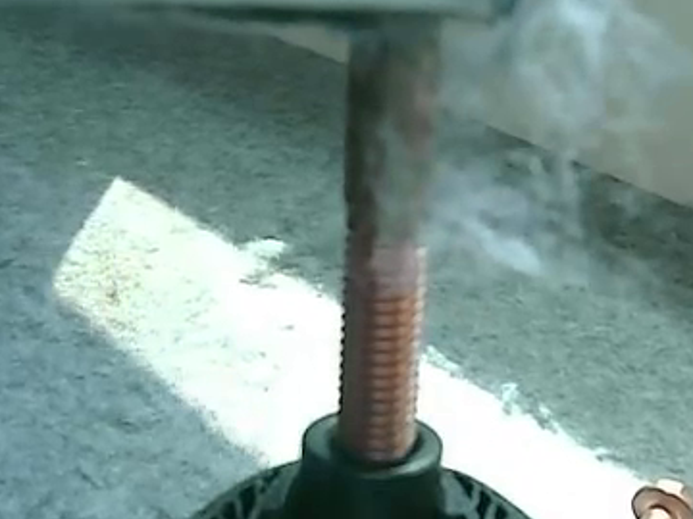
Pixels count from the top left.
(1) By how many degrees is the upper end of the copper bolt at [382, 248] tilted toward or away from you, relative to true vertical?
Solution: away by 18°
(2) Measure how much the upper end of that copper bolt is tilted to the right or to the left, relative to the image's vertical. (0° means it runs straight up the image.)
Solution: right by 2°
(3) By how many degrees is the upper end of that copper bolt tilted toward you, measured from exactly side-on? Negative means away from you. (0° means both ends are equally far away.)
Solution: 14
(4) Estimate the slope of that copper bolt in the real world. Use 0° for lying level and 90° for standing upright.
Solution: 71°
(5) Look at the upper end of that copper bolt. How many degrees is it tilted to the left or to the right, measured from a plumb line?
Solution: left by 6°
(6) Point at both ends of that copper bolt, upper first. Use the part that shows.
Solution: [389, 25] and [376, 460]
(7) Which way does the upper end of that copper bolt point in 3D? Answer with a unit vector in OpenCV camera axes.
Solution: x=0.02, y=-0.97, z=-0.23
